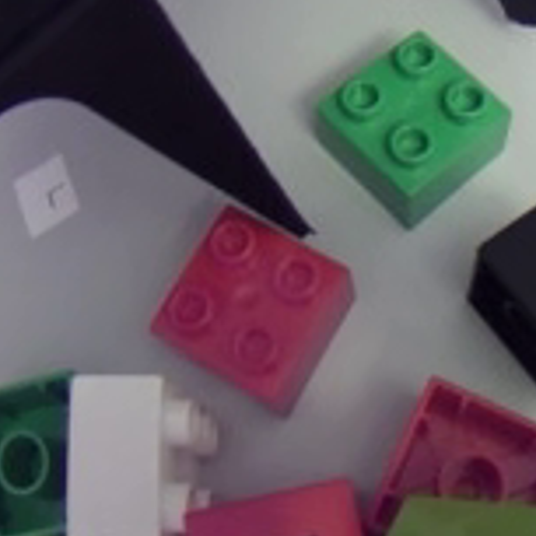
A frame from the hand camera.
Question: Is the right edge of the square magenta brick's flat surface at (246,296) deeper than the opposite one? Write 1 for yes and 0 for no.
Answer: 0

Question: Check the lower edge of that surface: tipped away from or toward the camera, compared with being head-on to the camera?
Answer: toward

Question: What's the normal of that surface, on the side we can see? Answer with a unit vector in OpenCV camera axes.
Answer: (-0.18, -0.34, -0.92)

